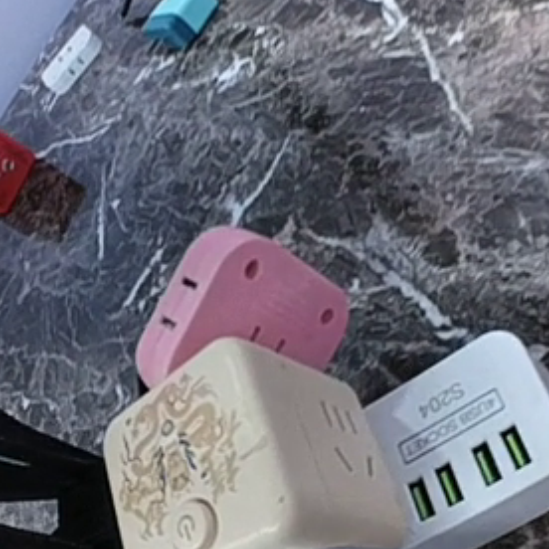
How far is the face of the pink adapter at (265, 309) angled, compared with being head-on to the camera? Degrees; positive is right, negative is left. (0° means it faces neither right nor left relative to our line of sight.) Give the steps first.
Normal (right, down, forward): x=0.58, y=0.18, z=-0.79
Result: 36
